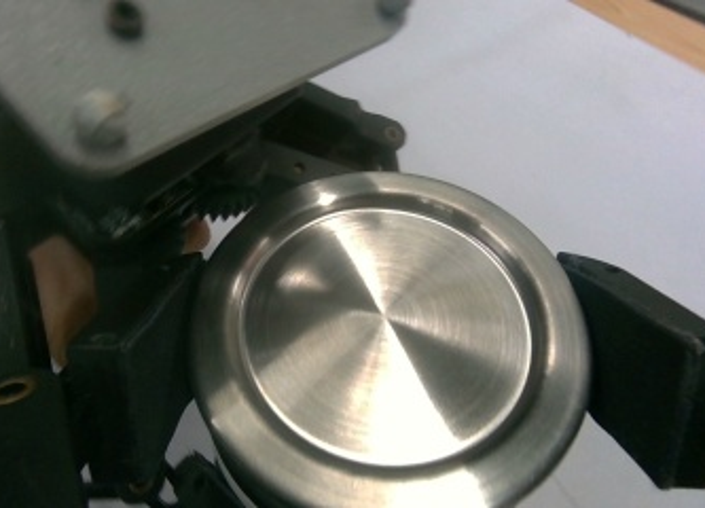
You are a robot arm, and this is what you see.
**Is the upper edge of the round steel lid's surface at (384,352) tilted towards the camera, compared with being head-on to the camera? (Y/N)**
N

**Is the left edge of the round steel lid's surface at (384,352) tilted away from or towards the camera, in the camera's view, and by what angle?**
8 degrees towards

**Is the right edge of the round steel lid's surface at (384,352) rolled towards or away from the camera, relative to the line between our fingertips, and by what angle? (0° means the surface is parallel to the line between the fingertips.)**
2 degrees away

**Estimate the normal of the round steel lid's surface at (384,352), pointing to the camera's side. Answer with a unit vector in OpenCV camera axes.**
[0.07, -0.48, -0.87]

